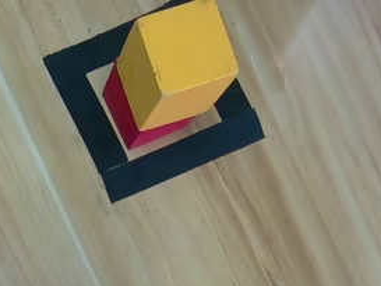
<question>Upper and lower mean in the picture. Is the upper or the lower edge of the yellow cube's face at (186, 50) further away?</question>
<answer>upper</answer>
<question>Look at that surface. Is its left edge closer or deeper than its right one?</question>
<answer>closer</answer>
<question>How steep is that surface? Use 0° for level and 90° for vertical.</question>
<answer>1°</answer>
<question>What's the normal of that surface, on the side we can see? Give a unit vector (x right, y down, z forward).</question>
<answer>x=0.32, y=-0.36, z=-0.88</answer>
